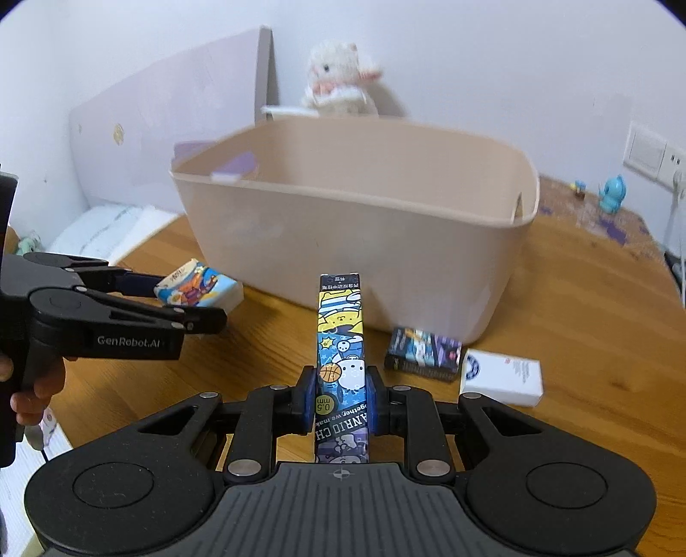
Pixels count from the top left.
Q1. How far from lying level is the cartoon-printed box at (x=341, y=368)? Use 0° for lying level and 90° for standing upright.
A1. 4°

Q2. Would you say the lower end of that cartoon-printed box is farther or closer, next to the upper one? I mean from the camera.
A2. closer

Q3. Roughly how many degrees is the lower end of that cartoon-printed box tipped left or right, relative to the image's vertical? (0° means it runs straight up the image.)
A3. 0°

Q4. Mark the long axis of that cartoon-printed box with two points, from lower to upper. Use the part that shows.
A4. (x=340, y=463) and (x=341, y=273)

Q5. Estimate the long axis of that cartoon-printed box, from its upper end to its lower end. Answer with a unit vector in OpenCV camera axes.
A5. x=0.00, y=0.70, z=-0.72

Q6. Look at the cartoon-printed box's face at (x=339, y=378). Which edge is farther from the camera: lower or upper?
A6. the upper edge

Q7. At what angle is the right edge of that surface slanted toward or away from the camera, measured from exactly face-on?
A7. toward the camera by 8°

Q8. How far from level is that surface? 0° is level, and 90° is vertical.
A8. 6°

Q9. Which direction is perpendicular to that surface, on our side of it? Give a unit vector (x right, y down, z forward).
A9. x=-0.11, y=-0.71, z=-0.70

